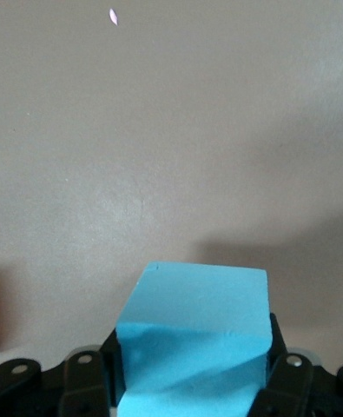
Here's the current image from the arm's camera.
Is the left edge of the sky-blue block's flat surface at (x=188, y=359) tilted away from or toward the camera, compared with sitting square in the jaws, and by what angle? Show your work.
Normal (right, down, forward): [-0.17, 0.21, -0.96]
Line between the fingertips: [0.99, -0.02, -0.15]
Result: 2° away
